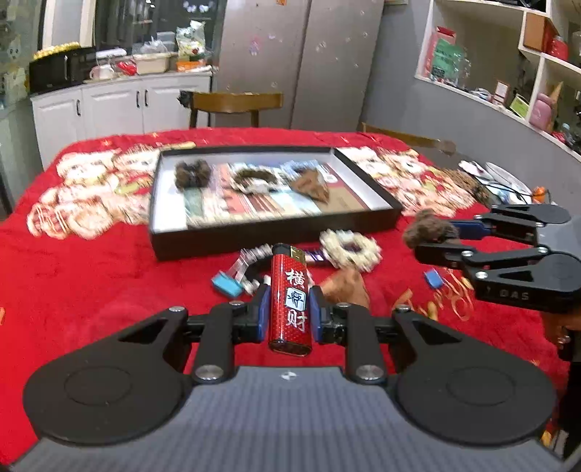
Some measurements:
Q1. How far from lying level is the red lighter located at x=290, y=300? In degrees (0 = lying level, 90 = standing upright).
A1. 4°

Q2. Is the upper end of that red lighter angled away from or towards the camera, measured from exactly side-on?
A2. Away

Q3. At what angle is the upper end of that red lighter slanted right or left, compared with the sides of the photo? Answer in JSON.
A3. {"direction": "left", "degrees": 2}

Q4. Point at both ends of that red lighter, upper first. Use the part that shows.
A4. x=288, y=243 and x=291, y=356

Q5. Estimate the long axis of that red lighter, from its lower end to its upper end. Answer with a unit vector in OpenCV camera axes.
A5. [-0.02, -0.59, 0.80]

